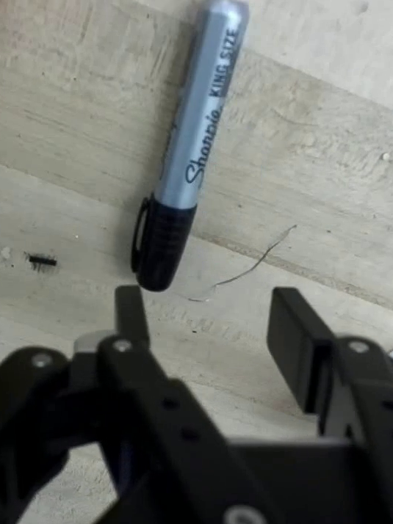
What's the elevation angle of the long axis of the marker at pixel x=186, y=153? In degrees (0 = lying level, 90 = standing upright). 0 degrees.
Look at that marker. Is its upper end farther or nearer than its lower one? Nearer.
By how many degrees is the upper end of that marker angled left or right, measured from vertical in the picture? 17 degrees right.
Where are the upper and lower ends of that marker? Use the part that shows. x=233, y=0 and x=145, y=288
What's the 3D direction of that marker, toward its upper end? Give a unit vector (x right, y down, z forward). [0.29, -0.84, -0.46]
